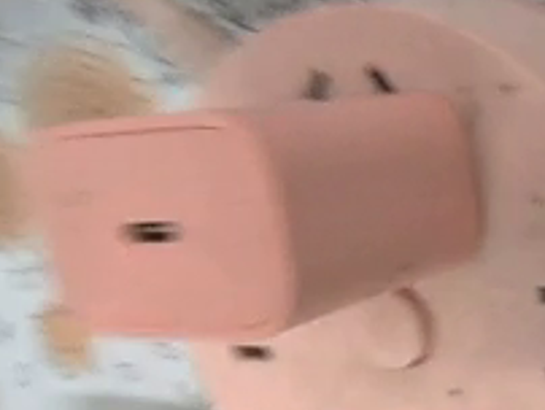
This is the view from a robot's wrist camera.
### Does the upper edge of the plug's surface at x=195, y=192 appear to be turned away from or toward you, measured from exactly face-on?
toward

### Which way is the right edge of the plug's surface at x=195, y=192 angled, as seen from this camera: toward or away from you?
toward

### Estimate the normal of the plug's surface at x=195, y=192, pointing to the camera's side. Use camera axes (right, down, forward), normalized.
(-0.68, 0.19, -0.71)

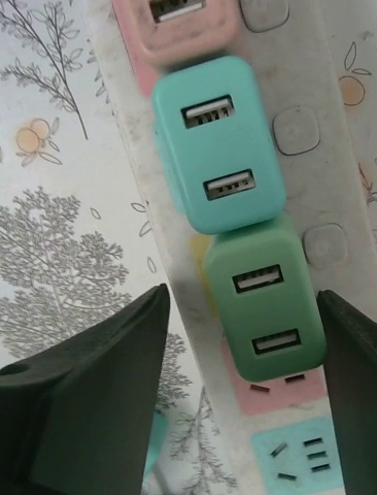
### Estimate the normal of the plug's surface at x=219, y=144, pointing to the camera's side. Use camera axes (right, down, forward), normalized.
(-0.16, 0.19, -0.97)

